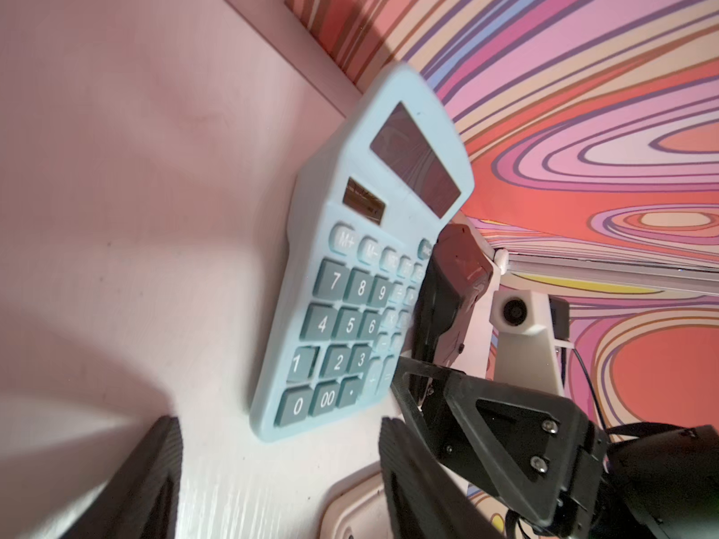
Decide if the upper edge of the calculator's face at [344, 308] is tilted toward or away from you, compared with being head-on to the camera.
Toward
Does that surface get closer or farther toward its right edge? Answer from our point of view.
Farther
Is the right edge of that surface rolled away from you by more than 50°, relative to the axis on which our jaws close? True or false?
False
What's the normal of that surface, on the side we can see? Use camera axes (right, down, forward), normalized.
[0.79, 0.26, -0.55]
